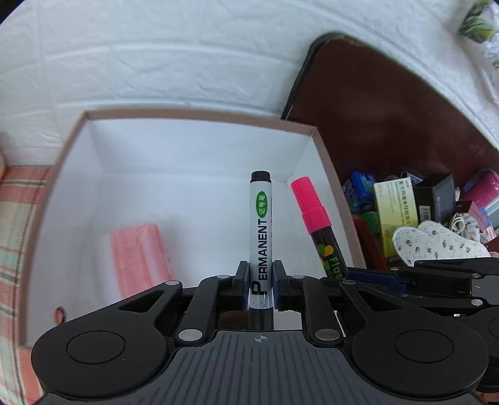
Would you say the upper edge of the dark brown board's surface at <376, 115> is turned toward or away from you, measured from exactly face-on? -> toward
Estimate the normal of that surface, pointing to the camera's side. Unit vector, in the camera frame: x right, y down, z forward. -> [0.06, 0.82, -0.56]
